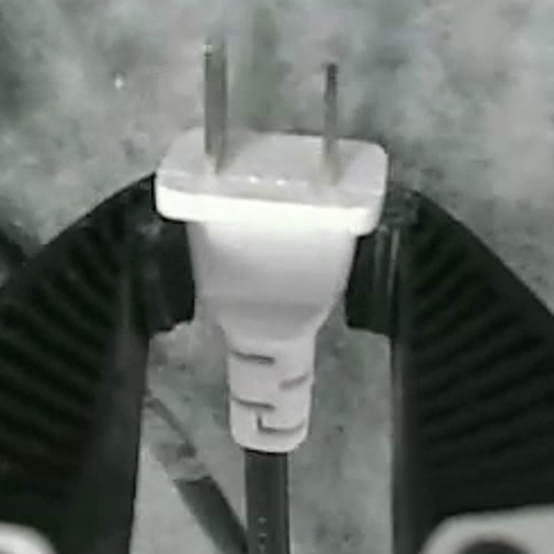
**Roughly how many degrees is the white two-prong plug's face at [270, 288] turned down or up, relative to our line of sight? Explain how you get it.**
Normal (right, down, forward): (-0.09, 0.71, -0.70)
Result: 46 deg down

